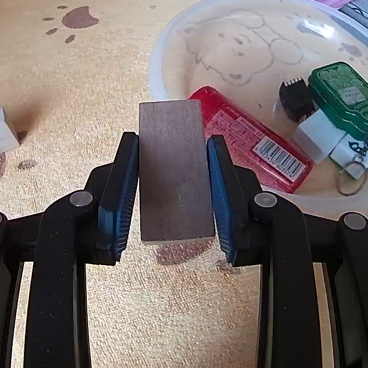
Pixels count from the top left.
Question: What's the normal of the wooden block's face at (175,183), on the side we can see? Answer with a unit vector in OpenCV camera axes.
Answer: [-0.01, -0.17, -0.99]

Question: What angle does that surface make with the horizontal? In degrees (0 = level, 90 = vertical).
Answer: 15°

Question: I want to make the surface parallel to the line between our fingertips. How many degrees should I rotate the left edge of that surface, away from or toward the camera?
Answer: Turn it 4° toward the camera

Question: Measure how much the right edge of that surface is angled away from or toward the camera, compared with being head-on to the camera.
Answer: 2° toward

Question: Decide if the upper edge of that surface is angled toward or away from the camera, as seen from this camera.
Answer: Away

